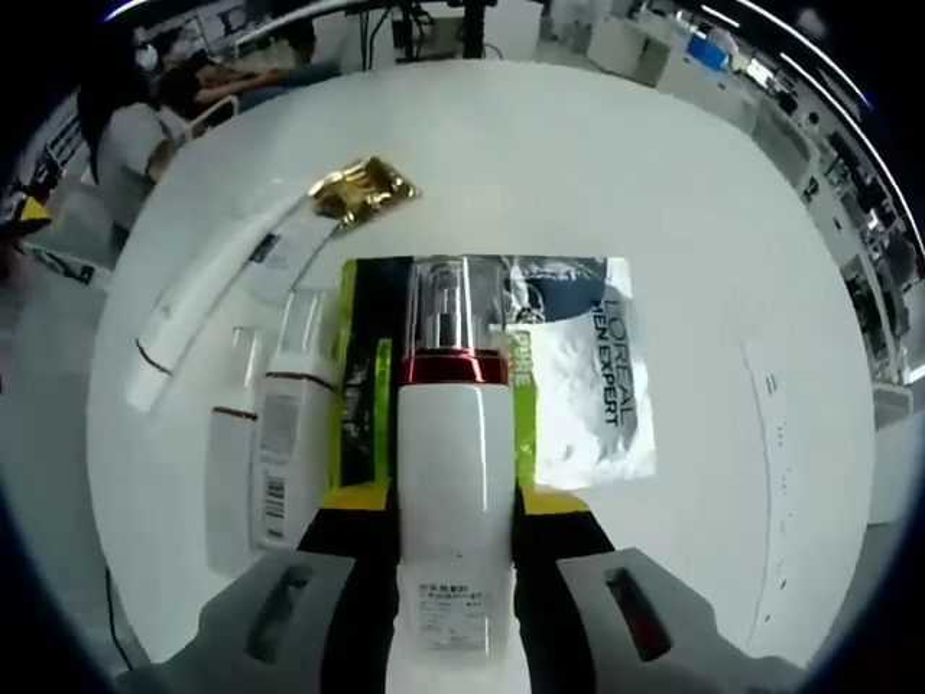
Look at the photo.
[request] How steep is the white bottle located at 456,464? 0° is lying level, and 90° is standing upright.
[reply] 4 deg
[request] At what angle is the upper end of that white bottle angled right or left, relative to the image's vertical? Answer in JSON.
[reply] {"direction": "none", "degrees": 0}
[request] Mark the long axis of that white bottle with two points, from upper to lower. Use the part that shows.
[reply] 456,257 and 456,664
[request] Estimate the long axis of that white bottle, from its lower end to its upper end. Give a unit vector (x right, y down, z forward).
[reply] (-0.01, -0.92, 0.40)
